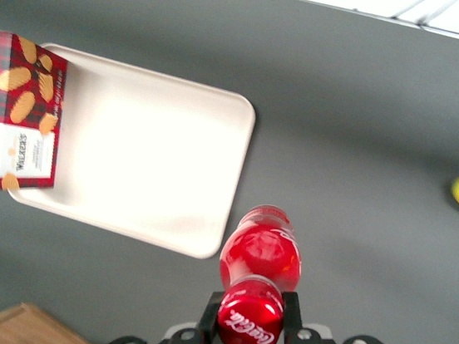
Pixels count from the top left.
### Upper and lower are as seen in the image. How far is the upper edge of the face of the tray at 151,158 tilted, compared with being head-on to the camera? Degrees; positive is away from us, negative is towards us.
3

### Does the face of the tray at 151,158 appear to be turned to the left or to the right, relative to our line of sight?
left

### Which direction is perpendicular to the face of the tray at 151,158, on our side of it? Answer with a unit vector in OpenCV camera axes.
x=-0.18, y=-0.01, z=-0.98

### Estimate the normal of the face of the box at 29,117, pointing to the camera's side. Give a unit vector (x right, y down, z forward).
x=0.97, y=0.19, z=-0.17

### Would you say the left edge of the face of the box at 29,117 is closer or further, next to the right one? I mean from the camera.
closer

